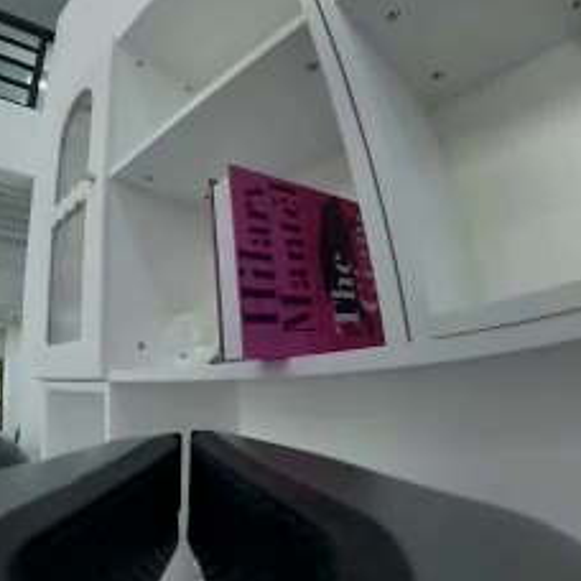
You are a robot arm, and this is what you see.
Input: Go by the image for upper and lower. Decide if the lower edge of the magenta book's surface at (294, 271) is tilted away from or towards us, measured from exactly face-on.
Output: towards
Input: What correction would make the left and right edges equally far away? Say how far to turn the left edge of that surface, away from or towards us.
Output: turn it away from us by 46°
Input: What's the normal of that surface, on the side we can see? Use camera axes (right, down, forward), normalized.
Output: [0.68, -0.22, -0.70]
